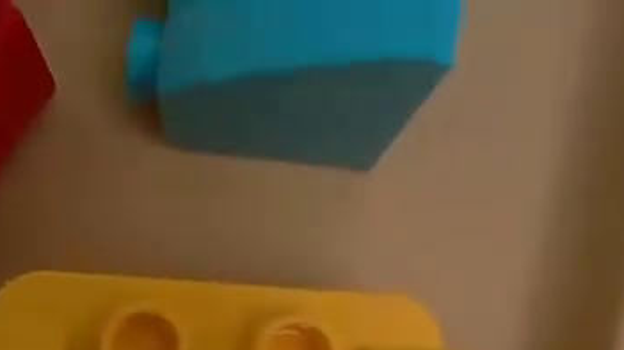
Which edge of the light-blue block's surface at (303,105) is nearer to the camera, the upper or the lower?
the upper edge
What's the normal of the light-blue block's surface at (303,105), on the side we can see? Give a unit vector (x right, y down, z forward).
x=-0.09, y=0.92, z=-0.38
